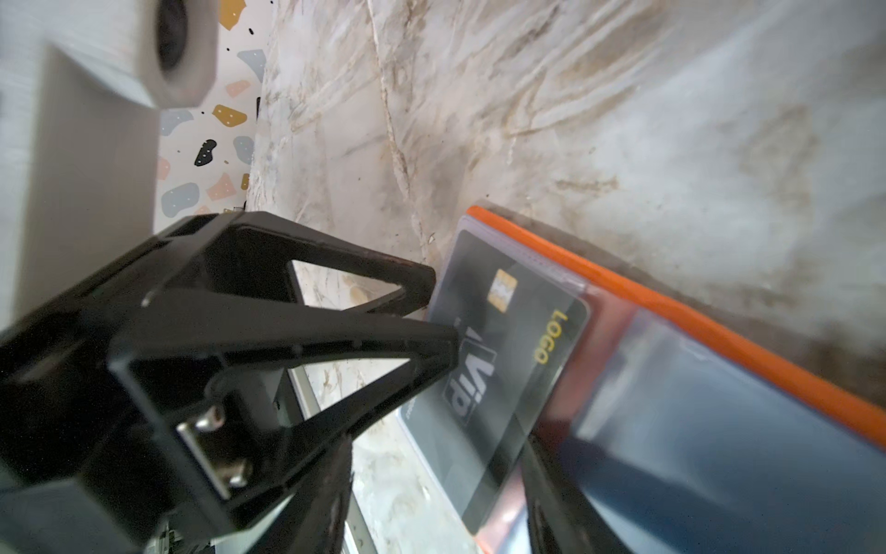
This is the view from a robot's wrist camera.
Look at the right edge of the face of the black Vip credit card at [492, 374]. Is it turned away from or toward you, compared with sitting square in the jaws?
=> toward me
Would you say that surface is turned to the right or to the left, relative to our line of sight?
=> to the left
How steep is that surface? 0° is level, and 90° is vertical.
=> 1 degree
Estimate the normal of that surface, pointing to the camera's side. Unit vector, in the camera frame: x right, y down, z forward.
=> x=-0.73, y=-0.03, z=-0.68
